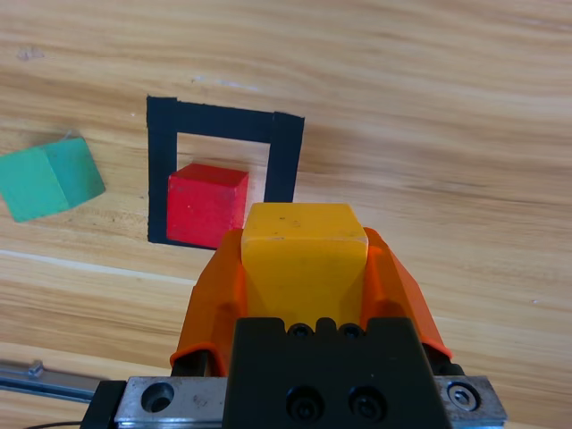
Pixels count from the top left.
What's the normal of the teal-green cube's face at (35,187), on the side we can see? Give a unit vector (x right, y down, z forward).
(-0.07, 0.31, -0.95)
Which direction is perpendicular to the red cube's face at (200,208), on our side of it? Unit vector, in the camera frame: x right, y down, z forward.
(-0.10, 0.33, -0.94)
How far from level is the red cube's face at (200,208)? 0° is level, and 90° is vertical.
1 degree
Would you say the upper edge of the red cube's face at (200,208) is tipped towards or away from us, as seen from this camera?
towards
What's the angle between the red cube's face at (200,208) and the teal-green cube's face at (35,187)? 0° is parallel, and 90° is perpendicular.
2 degrees
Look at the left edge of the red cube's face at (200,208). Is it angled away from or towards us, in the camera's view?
away
